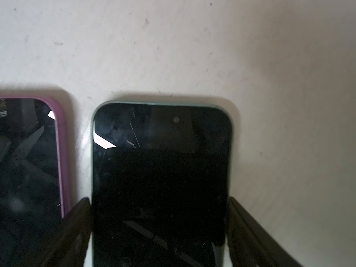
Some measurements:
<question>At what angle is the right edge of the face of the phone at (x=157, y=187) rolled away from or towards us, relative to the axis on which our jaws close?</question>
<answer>1 degree towards us</answer>
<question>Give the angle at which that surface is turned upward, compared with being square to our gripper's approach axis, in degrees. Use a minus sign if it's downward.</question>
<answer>24</answer>
